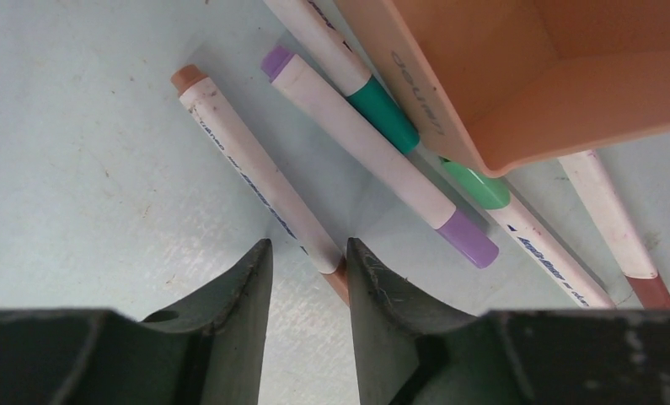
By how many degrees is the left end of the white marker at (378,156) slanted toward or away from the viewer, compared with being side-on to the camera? Toward by 24°.
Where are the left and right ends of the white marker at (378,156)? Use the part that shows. (268,54) and (491,262)
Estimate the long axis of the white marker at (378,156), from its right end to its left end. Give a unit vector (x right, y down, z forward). (-0.72, -0.60, -0.35)
